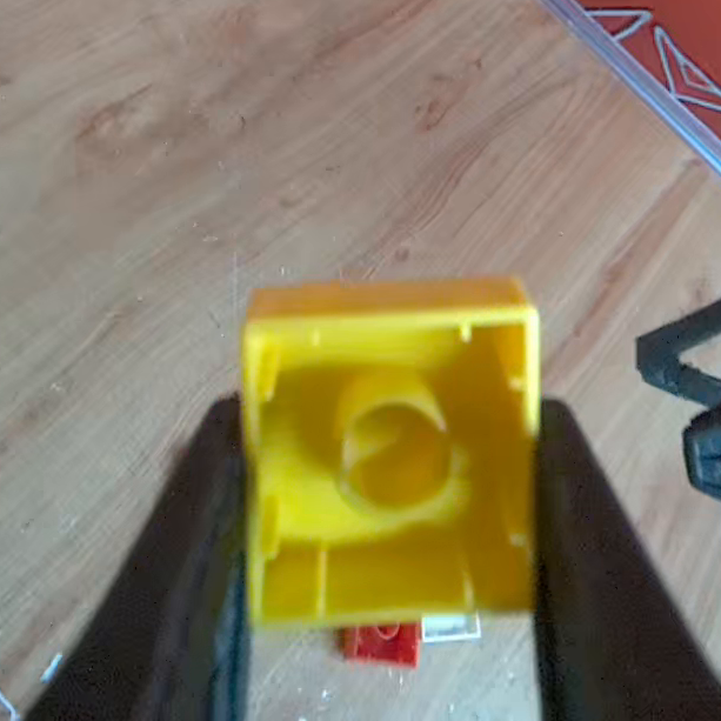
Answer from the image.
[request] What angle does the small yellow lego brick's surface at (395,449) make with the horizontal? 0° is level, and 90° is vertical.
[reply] 47 deg.
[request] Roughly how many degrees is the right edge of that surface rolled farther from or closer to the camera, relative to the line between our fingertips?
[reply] Closer by 2 deg.
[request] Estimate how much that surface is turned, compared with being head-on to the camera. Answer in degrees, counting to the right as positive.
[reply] -2
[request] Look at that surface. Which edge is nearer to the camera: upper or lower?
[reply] Upper.
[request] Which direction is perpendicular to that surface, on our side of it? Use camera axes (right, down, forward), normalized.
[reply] (-0.06, 0.45, -0.89)
